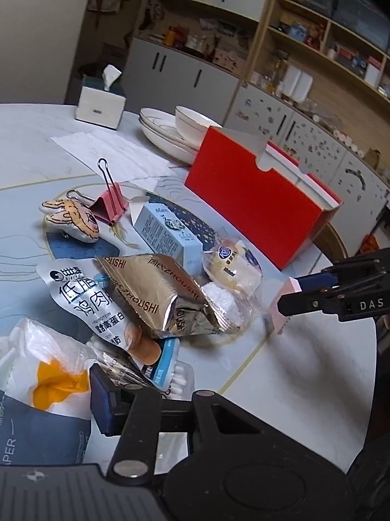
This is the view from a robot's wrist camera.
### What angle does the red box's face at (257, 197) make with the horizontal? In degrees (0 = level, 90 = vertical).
90°

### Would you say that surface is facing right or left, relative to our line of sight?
left

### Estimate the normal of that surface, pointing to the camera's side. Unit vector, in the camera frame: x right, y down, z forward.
(-0.53, 0.21, -0.82)

